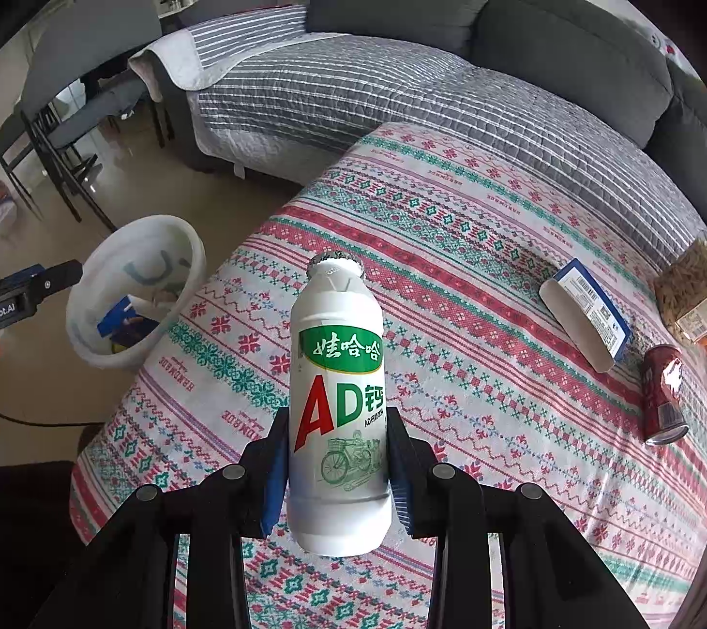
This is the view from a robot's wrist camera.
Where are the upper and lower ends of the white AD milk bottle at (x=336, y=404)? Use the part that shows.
(x=334, y=251) and (x=338, y=556)

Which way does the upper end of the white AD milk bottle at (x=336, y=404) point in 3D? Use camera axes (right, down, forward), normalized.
[-0.03, -0.93, 0.37]

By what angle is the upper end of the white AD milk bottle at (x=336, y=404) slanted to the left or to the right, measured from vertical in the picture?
to the left by 1°

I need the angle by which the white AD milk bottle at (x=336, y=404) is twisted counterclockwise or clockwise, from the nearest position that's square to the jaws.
counterclockwise by 1°

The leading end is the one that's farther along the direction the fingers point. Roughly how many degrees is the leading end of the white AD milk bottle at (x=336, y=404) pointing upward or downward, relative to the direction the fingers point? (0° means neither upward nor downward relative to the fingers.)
upward by 58°

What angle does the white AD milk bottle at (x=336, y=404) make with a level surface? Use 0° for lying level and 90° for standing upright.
7°

